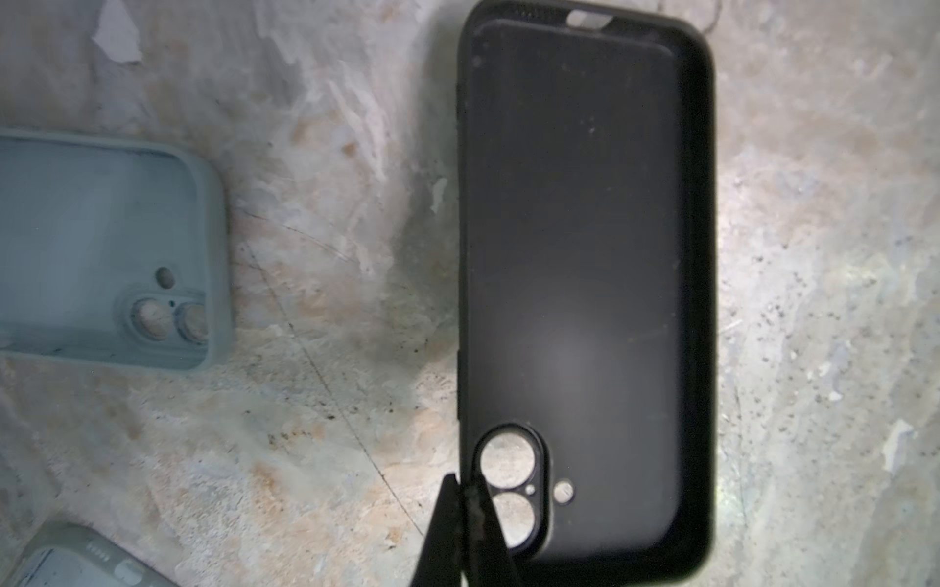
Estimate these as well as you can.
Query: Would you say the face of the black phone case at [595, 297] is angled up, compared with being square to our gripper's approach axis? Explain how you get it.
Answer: Normal (right, down, forward): x=0.14, y=-0.01, z=-0.99
Fingers: x=-0.03, y=-0.43, z=0.90
Result: yes
